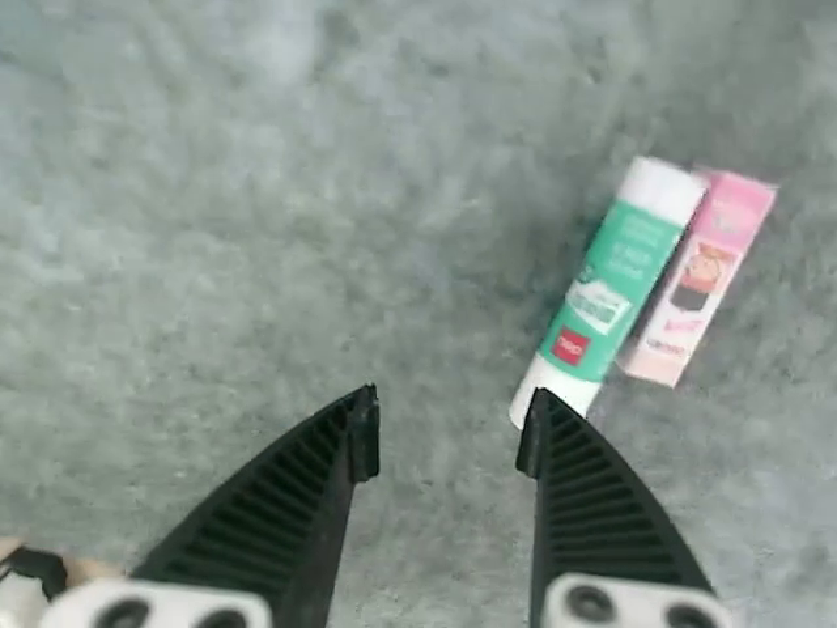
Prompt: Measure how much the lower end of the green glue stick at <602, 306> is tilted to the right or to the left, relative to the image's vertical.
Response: to the left by 28°

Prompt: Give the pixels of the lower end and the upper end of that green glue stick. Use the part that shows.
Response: <534, 436> and <675, 166>

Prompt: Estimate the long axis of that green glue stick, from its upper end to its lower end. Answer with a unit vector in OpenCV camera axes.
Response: x=-0.38, y=0.88, z=0.27

